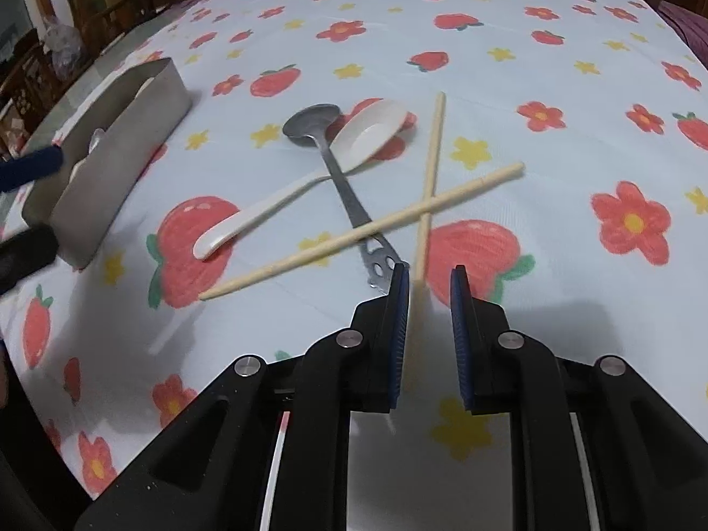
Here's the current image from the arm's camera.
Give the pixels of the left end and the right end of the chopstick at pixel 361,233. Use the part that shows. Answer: 199,299 and 524,165
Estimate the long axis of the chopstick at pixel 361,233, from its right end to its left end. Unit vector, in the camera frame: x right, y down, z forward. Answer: (-0.92, 0.39, 0.04)
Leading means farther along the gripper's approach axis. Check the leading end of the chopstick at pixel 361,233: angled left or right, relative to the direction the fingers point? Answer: right
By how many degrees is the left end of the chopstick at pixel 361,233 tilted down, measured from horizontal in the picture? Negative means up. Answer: 22
